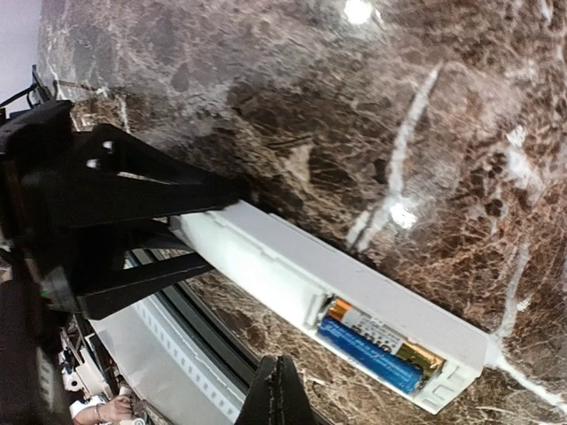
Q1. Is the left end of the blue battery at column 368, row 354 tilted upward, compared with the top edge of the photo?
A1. yes

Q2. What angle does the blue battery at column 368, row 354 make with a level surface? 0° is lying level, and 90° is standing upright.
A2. 0 degrees

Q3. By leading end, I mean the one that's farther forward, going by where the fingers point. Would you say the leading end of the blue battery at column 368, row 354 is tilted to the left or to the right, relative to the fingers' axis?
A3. left

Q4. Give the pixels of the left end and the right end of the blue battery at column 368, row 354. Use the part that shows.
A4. column 320, row 323 and column 417, row 384

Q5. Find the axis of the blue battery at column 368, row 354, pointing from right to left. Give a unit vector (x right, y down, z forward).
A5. (-0.78, -0.45, 0.44)

